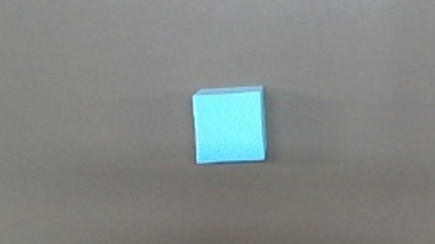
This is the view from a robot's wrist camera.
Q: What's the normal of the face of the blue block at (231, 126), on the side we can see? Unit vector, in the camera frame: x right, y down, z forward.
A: x=-0.15, y=0.09, z=-0.99
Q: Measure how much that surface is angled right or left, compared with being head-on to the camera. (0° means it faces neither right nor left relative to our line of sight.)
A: left by 7°
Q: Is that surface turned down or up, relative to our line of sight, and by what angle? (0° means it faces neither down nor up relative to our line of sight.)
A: down by 5°
